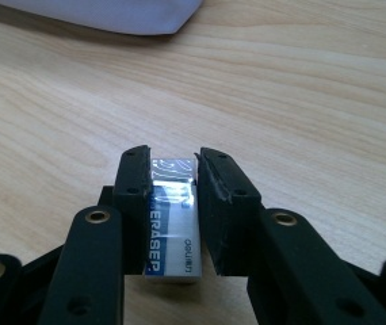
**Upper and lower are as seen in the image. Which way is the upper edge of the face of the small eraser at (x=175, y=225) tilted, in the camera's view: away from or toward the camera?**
Away

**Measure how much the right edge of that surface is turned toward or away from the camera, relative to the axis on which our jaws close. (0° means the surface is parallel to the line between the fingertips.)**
Away by 1 degree

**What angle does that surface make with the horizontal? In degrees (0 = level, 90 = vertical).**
6 degrees

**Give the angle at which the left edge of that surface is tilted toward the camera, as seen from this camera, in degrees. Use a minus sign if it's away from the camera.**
6

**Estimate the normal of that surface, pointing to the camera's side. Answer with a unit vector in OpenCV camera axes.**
x=0.14, y=-0.58, z=-0.80

